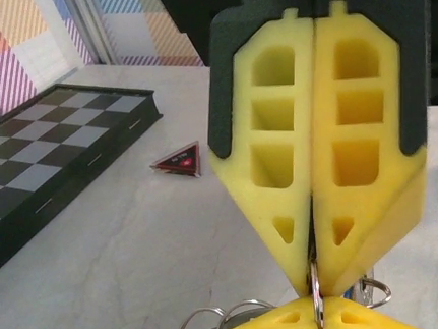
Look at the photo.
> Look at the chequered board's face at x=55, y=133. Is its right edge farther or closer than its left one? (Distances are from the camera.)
closer
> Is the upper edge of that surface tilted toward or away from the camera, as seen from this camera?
away
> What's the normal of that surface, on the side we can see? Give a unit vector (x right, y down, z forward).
x=-0.22, y=-0.79, z=-0.58
